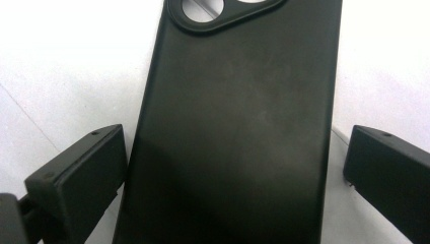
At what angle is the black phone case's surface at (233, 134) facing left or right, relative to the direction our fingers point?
3° left

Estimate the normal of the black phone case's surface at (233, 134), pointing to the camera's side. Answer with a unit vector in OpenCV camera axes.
x=-0.03, y=-0.11, z=-0.99

